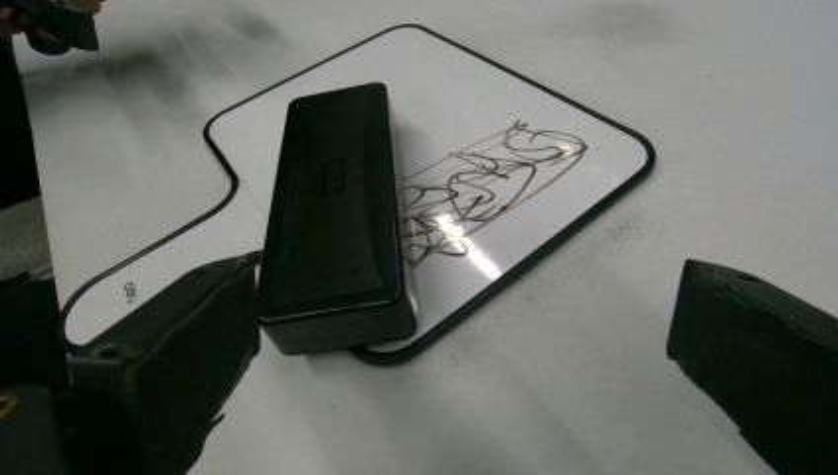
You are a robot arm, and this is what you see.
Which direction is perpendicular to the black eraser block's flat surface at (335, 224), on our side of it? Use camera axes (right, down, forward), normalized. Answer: x=-0.15, y=-0.62, z=-0.77
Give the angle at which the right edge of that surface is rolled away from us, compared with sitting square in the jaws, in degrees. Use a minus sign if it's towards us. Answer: -9
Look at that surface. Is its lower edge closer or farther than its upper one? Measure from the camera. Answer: Closer.
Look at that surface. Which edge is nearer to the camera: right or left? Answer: The right edge.
